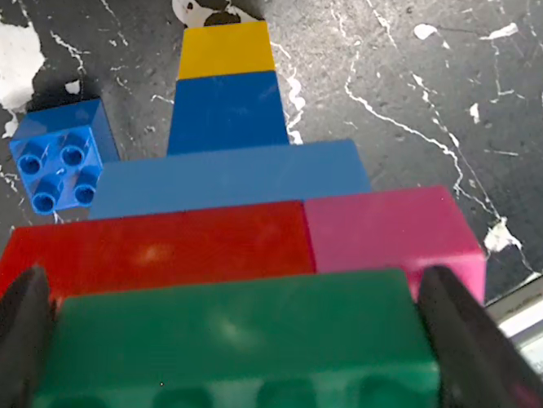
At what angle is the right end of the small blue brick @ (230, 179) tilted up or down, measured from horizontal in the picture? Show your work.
Ends: right (366, 165); left (90, 193)
Result: up by 6°
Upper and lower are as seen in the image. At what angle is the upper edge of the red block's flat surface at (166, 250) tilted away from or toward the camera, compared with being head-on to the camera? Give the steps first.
Normal (right, down, forward): [-0.01, -0.73, -0.68]
Result: away by 44°
